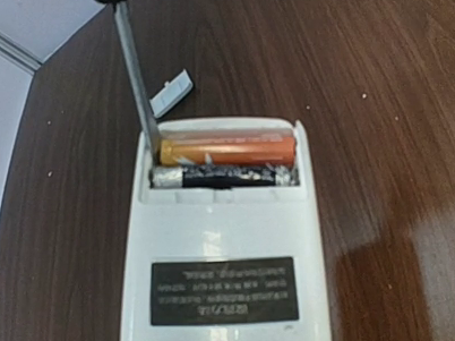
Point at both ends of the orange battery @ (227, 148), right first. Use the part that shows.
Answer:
(295, 147) and (159, 150)
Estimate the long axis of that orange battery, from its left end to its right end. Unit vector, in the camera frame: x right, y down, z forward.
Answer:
[1.00, -0.02, -0.01]
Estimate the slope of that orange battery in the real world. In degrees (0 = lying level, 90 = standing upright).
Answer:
33 deg
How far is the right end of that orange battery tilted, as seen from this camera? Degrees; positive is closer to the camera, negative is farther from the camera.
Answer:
1
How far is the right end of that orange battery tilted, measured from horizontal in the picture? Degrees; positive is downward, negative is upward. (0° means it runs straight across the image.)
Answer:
-1
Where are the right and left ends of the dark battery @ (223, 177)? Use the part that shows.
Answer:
(294, 177) and (152, 177)
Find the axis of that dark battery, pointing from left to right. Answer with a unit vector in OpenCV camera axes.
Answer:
[1.00, 0.00, -0.02]
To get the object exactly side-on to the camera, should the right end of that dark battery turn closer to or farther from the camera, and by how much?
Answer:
Turn it 2 deg farther from the camera
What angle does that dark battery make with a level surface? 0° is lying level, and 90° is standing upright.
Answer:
33 deg
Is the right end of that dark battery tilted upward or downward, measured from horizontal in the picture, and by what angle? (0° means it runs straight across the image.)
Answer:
0 deg
